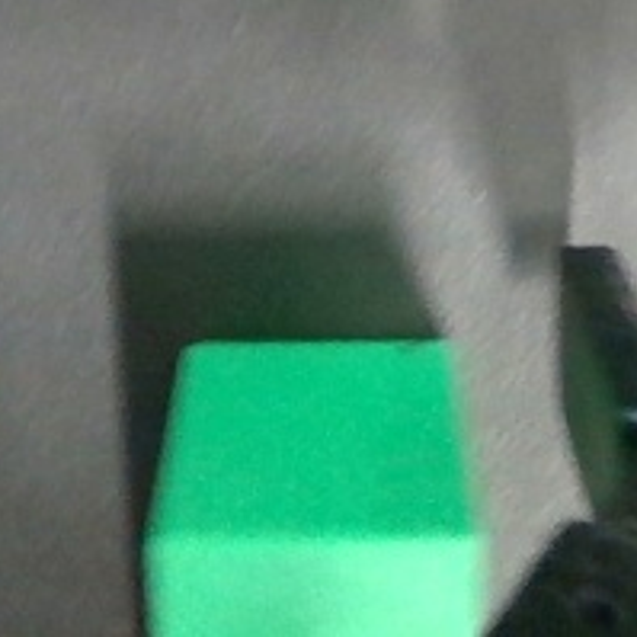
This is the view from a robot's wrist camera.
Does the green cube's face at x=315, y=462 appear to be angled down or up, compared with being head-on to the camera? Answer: Up.
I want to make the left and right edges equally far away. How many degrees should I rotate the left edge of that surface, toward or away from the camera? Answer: 0°.
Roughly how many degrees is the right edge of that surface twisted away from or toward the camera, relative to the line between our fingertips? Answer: Away by 2°.
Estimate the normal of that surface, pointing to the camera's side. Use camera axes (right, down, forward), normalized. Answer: x=0.01, y=-0.85, z=-0.52
